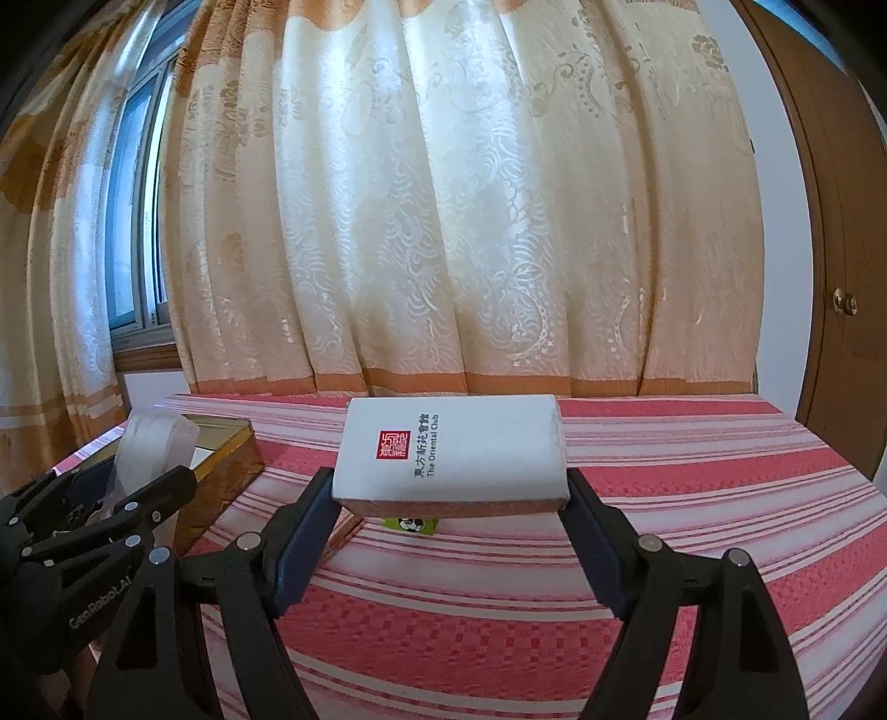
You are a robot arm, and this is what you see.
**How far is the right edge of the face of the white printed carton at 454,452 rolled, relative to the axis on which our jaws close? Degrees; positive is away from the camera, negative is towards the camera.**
-7

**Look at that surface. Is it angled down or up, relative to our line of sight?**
Up

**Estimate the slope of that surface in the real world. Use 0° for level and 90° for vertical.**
33°

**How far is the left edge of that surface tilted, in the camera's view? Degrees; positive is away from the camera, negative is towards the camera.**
6

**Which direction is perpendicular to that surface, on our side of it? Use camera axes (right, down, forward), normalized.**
(-0.12, -0.66, -0.74)

